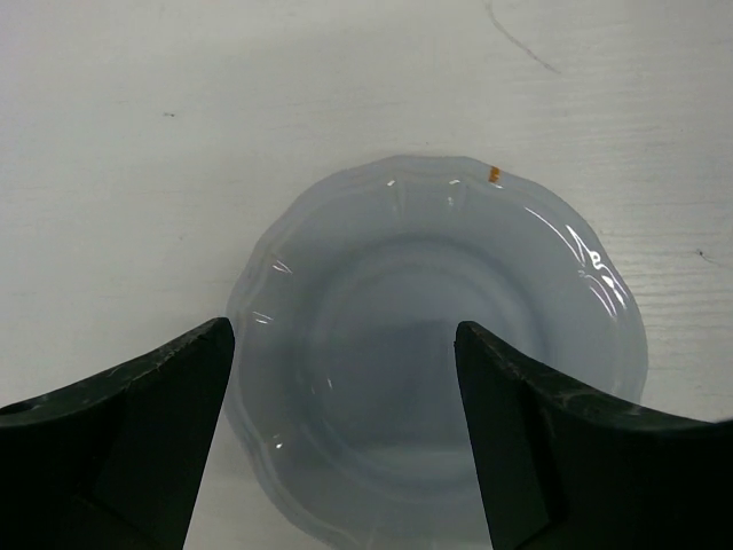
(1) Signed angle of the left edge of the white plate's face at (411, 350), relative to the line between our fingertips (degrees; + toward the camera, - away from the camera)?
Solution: -12
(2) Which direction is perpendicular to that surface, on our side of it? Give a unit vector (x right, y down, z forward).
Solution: x=-0.20, y=-0.05, z=-0.98
